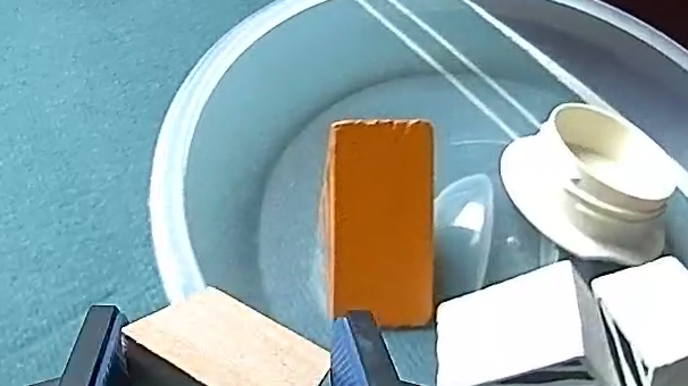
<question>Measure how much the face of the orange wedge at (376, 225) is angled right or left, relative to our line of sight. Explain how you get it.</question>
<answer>Normal (right, down, forward): [0.17, 0.08, -0.98]
Result: 13 degrees right</answer>
